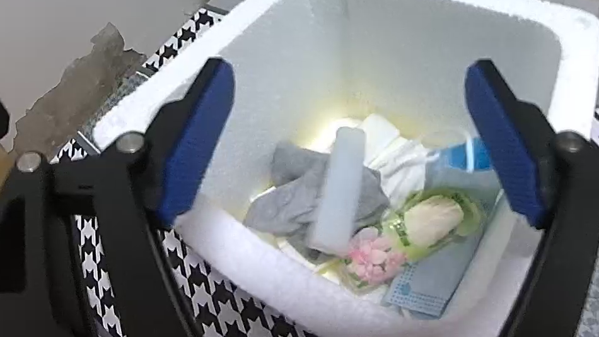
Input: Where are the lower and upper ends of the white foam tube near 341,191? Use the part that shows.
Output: 327,254 and 354,127
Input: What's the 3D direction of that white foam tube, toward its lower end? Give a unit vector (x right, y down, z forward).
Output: x=-0.25, y=0.80, z=-0.55
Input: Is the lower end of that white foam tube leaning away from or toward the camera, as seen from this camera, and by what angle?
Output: 32 degrees toward
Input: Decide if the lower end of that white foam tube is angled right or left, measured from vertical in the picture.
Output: left
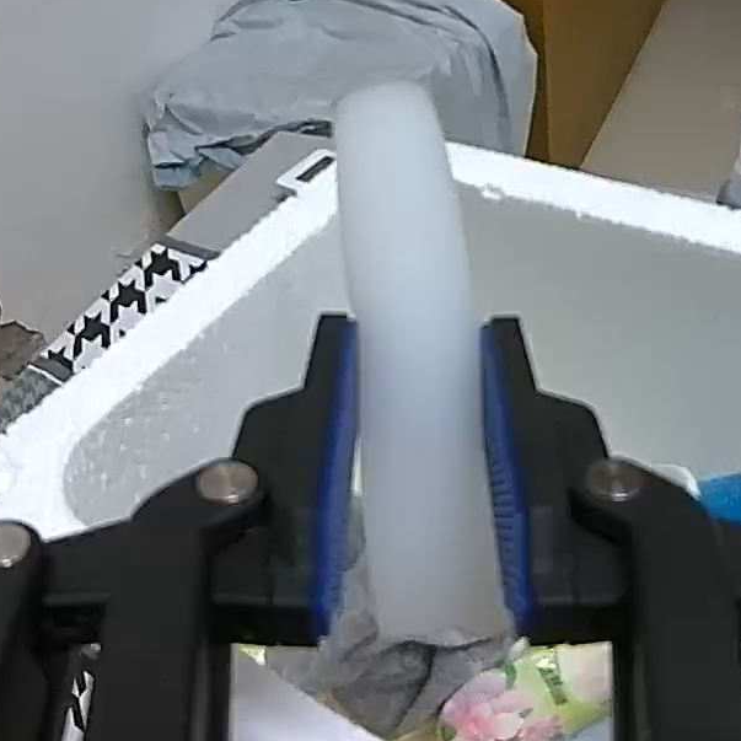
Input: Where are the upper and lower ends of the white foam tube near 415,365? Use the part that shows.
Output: 393,83 and 438,643
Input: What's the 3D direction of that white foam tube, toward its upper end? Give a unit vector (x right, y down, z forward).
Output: x=-0.06, y=-0.99, z=0.09
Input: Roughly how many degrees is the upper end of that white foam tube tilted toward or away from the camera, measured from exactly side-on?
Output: 6 degrees away
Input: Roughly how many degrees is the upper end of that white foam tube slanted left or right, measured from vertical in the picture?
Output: 5 degrees left
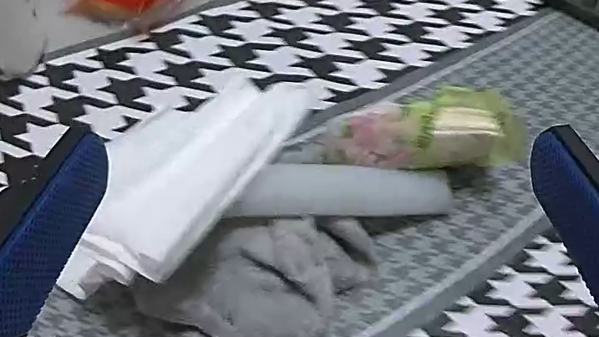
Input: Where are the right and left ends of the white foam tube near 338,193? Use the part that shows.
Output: 452,192 and 224,186
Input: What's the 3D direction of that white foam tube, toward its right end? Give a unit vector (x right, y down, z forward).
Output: x=0.93, y=0.06, z=0.36
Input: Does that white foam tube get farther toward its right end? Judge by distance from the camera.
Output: yes
